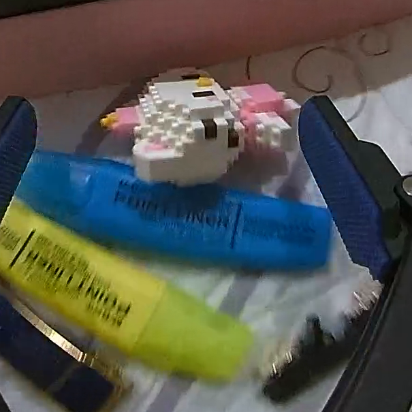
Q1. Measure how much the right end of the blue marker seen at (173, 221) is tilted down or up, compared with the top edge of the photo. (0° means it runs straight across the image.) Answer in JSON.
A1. {"direction": "down", "degrees": 13}

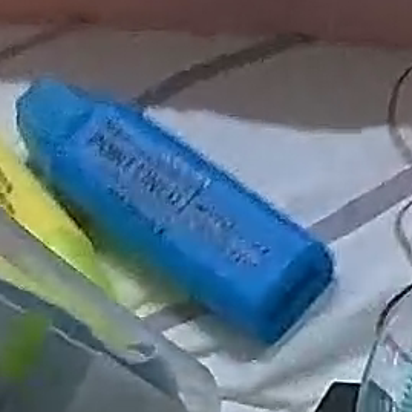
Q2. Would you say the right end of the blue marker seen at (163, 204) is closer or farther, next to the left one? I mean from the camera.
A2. closer

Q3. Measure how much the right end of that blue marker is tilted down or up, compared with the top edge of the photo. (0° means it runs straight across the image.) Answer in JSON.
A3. {"direction": "down", "degrees": 38}

